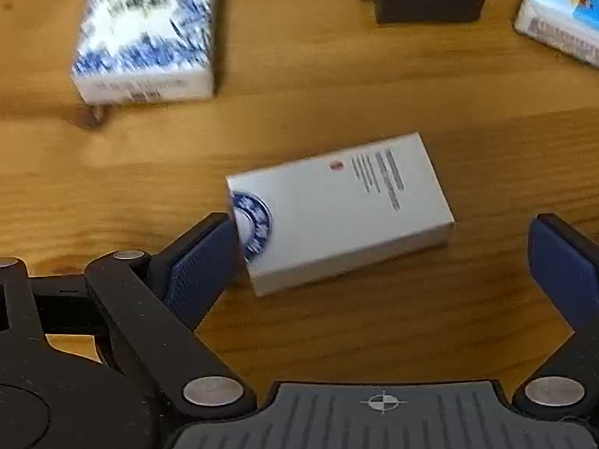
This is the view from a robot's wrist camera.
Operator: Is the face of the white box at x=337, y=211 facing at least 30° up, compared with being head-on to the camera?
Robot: no
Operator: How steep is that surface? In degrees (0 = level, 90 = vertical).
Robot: 2°
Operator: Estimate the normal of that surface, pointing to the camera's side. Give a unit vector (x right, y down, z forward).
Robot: [-0.06, -0.31, -0.95]
